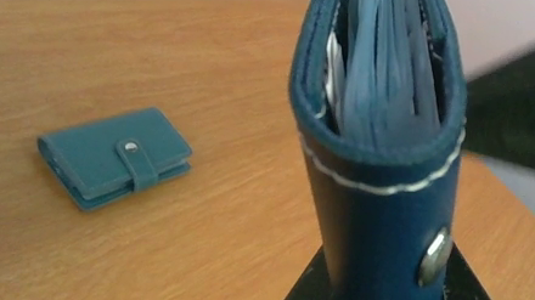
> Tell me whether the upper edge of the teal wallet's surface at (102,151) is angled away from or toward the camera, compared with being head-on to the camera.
Away from the camera.
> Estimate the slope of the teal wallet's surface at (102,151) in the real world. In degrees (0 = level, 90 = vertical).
1°.
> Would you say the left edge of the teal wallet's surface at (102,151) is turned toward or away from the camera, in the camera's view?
Toward the camera.
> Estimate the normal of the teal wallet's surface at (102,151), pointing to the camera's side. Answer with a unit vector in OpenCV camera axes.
(0.35, -0.64, -0.68)
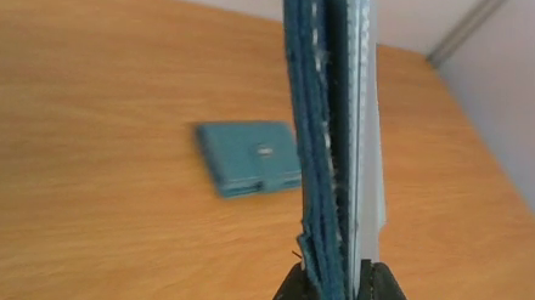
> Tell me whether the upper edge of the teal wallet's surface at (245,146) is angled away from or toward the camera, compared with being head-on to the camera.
Away from the camera.
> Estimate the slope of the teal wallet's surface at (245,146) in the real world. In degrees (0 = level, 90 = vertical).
2°.
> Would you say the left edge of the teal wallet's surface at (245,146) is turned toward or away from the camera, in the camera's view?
Toward the camera.
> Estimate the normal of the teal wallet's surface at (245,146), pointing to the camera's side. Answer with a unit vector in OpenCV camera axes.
(0.45, -0.59, -0.67)
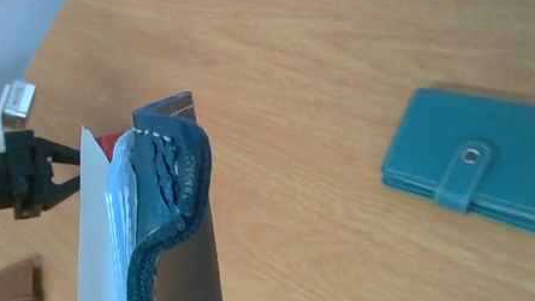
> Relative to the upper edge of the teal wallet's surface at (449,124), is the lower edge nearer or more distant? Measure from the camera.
Nearer.
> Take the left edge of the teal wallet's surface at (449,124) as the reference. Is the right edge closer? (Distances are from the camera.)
Yep.
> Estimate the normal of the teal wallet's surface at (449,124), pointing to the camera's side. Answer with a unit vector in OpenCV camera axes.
(-0.42, -0.38, -0.82)
